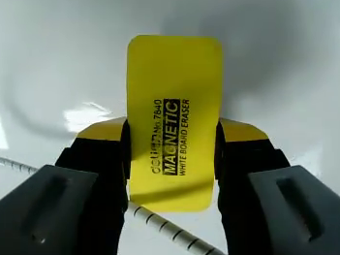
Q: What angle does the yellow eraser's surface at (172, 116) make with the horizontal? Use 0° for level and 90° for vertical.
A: 4 deg.
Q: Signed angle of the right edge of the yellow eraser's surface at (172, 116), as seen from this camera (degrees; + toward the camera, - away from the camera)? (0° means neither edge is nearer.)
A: -1
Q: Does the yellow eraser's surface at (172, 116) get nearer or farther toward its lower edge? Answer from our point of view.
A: Farther.
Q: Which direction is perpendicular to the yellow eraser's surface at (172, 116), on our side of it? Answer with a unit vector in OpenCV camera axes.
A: (0.01, 0.29, -0.96)
